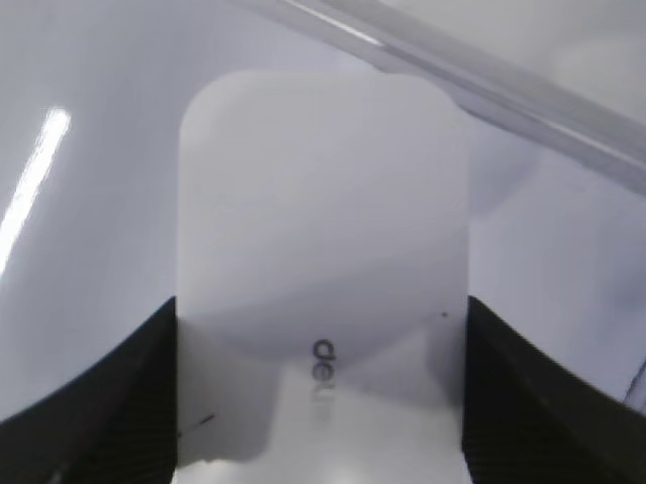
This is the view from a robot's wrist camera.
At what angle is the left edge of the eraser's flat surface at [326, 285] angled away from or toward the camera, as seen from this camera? toward by 2 deg
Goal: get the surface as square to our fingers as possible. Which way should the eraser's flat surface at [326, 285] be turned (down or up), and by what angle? turn it down by 22 deg
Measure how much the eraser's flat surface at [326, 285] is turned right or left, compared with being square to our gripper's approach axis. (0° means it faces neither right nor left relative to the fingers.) 0 deg
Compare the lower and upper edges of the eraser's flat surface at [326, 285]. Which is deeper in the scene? lower
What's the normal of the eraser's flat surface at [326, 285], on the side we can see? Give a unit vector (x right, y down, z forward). x=0.03, y=0.08, z=-1.00
